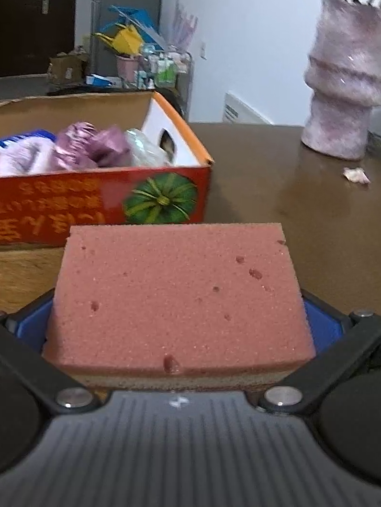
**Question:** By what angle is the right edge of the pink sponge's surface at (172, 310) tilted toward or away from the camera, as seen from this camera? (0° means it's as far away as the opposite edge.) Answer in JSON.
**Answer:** {"direction": "away", "degrees": 4}

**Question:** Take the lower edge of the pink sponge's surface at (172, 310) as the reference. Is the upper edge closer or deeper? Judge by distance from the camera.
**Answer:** Deeper

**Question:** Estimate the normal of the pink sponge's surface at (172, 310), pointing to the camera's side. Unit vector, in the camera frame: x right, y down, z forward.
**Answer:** [0.09, -0.66, -0.74]

